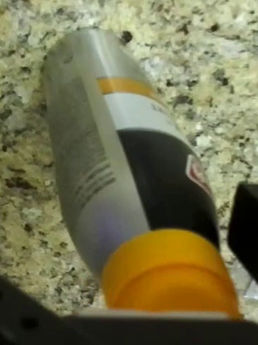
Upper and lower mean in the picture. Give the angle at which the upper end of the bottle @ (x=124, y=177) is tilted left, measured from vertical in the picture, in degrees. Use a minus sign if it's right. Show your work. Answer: Ends: upper (x=70, y=33); lower (x=184, y=334)
Result: 21
